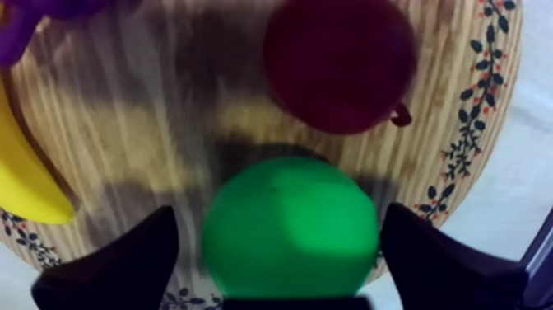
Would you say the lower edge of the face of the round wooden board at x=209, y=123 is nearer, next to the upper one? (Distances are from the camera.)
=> nope
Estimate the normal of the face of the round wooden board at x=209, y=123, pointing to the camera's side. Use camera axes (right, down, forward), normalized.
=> [0.06, 0.43, -0.90]
